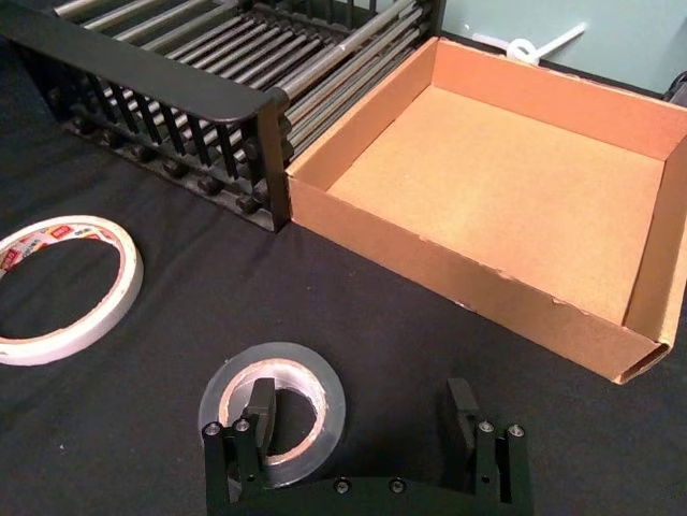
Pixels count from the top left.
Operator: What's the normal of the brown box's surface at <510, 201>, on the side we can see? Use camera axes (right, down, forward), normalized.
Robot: (-0.01, -0.62, -0.78)
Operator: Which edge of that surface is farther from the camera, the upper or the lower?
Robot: The upper edge
